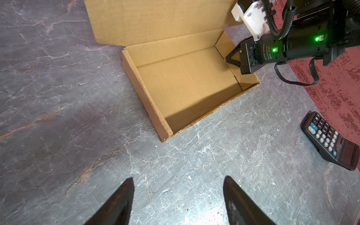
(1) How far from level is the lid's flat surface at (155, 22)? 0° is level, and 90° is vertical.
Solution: 89 degrees
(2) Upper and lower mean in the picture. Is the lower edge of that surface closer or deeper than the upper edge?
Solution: Deeper
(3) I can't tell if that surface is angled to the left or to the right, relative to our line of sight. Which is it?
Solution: Right
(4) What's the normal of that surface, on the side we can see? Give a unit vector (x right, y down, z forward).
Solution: (0.49, 0.86, -0.15)
